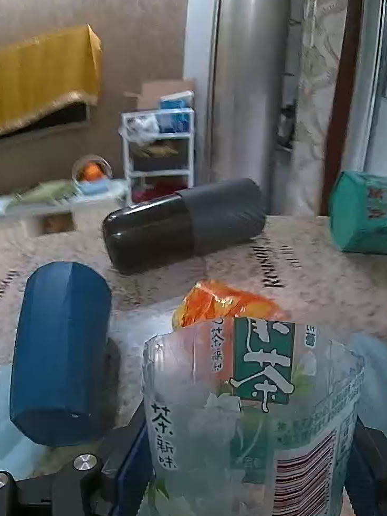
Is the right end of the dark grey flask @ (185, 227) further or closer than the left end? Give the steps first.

Ends: right (264, 204); left (107, 253)
Axis, left to right (right, down, forward): (0.91, -0.31, 0.29)
Result: Further.

